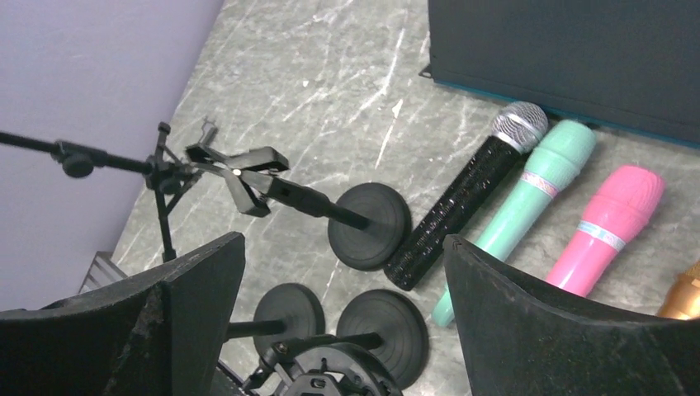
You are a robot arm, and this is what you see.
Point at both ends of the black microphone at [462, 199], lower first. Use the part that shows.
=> [393, 283] and [538, 106]
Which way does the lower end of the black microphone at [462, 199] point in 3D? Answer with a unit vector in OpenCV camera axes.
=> x=-0.59, y=0.78, z=0.19
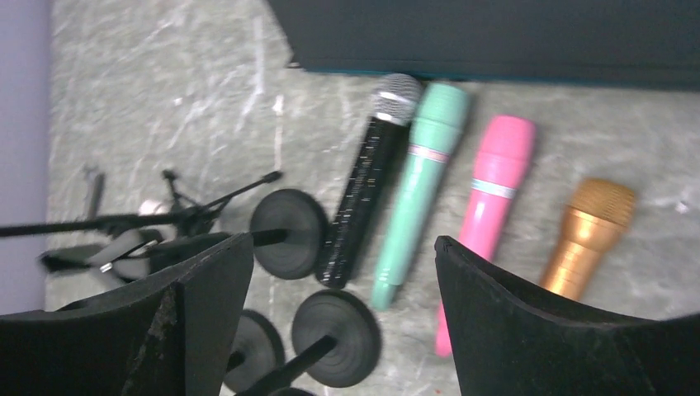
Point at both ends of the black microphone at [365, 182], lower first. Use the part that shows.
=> [328, 287] and [404, 74]
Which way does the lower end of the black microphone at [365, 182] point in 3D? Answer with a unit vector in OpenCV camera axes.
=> x=-0.32, y=0.92, z=0.23
